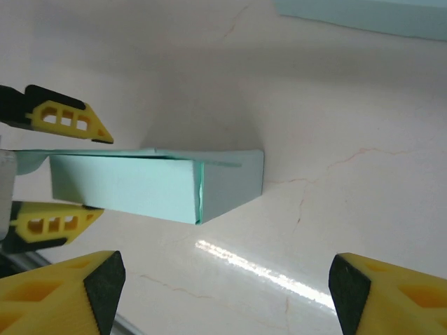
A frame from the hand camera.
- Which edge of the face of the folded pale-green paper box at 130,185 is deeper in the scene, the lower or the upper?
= the lower edge
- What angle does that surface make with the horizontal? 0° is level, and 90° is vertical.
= 11 degrees
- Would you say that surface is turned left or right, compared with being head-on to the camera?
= left
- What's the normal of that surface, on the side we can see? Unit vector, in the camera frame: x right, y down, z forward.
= x=-0.46, y=0.20, z=-0.87
